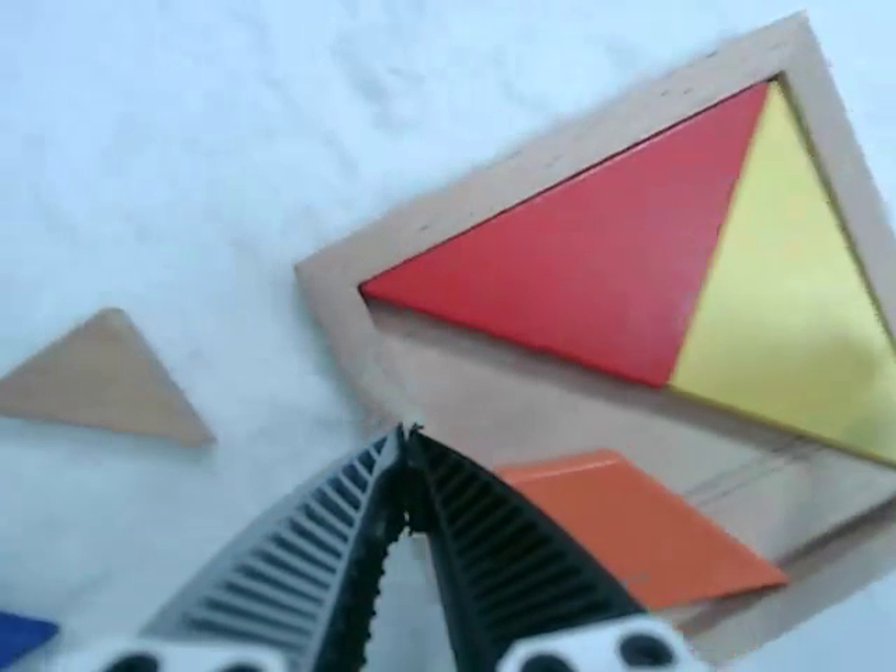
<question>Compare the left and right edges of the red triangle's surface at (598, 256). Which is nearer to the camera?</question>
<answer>left</answer>
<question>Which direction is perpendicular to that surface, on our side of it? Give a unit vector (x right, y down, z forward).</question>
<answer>x=0.09, y=0.10, z=-0.99</answer>
